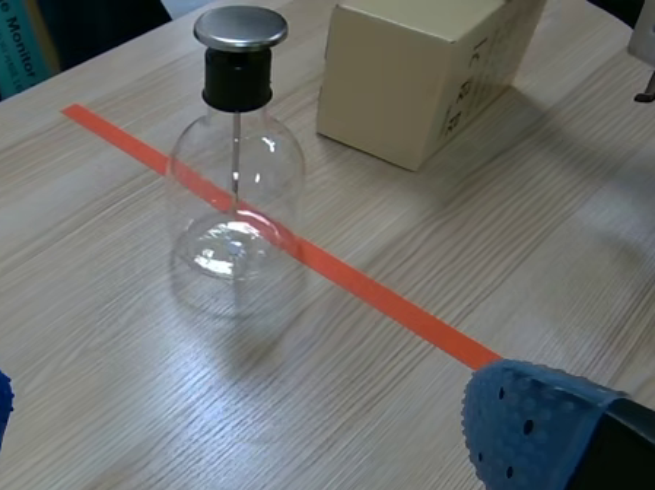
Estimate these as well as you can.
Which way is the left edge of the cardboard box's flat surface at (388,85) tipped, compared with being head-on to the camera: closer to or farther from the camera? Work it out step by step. Normal (right, down, forward): x=-0.51, y=0.52, z=-0.69
Result: Farther.
